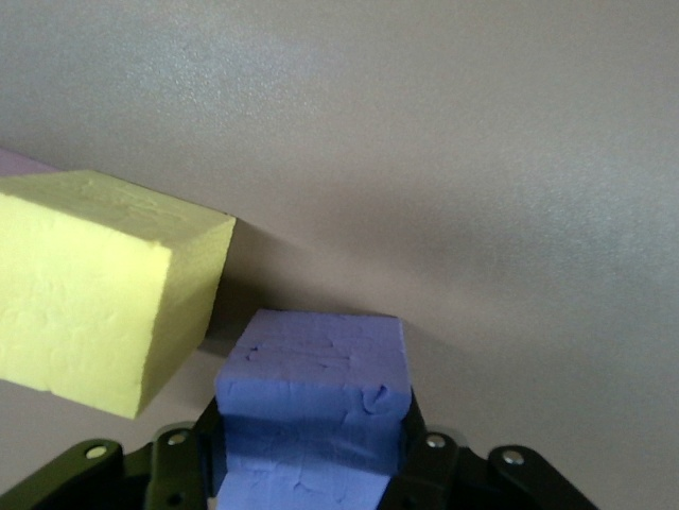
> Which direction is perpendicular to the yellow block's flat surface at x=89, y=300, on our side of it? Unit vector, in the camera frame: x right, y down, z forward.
x=-0.05, y=0.23, z=-0.97
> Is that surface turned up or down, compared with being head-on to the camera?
Down.
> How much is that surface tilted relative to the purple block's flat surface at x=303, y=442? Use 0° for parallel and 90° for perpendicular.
2°.
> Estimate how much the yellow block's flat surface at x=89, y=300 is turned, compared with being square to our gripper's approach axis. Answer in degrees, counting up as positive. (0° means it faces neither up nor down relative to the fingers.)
-9
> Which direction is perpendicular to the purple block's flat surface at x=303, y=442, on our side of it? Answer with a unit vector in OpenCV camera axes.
x=-0.02, y=0.22, z=-0.97
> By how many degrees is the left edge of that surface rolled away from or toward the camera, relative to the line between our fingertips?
1° away.
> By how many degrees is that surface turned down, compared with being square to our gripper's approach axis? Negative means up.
8
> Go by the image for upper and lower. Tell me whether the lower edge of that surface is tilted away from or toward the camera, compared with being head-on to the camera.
Away.
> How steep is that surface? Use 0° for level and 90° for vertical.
2°.
